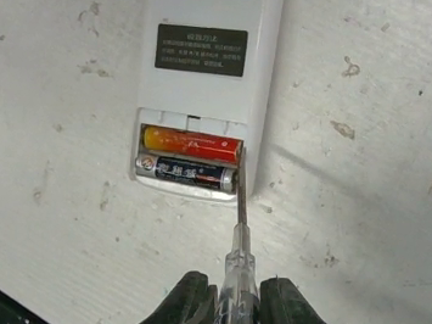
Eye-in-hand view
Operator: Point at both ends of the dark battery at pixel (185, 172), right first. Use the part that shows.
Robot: (235, 181) and (135, 163)
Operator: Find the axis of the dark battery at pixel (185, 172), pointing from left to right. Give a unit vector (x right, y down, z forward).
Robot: (0.96, 0.17, -0.23)
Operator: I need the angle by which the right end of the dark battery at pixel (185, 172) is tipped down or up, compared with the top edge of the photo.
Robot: 10° down
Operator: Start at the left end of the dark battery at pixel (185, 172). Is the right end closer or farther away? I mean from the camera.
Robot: closer
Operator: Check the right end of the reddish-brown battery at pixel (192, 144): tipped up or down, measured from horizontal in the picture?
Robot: down
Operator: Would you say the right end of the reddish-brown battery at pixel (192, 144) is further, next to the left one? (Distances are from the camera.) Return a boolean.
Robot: false
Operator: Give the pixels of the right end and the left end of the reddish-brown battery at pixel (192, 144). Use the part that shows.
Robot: (240, 152) and (143, 136)
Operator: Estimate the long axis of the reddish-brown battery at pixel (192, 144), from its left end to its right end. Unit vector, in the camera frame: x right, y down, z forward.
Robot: (0.95, 0.16, -0.28)
